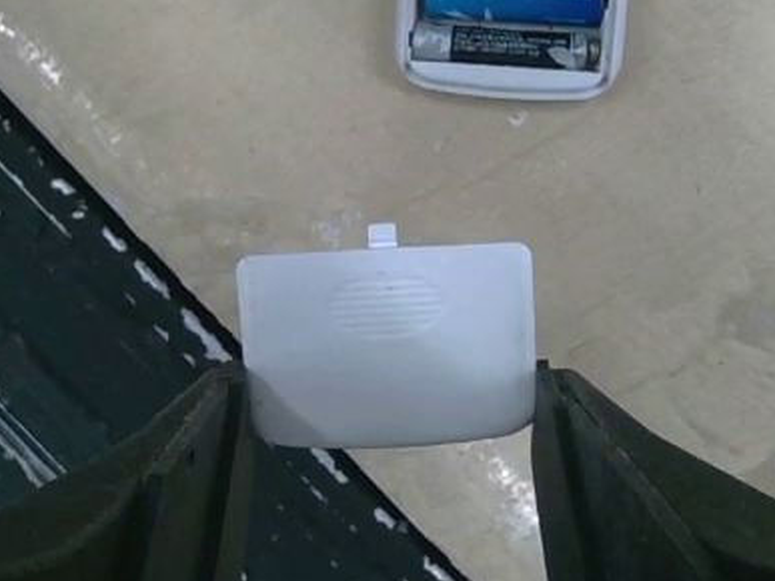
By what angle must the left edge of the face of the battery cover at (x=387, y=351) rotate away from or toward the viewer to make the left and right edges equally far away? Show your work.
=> Normal (right, down, forward): (-0.03, 0.20, -0.98)
Result: turn it 2° toward the viewer
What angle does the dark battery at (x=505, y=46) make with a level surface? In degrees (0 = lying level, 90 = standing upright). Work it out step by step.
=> Ends: left (x=411, y=40); right (x=600, y=52)
Axis, right to left (right, down, forward): (-0.97, -0.11, 0.20)
Up: (-0.13, 0.17, -0.98)
Result: 5°
